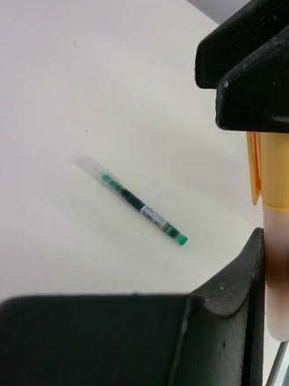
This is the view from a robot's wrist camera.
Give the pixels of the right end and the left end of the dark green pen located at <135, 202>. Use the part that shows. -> <185, 243> and <80, 157>
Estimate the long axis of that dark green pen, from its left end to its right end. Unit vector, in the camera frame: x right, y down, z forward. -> x=0.72, y=0.63, z=-0.29
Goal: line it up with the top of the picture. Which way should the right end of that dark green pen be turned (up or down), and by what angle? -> Turn it up by 39°
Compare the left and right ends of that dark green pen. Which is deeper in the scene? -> The left end
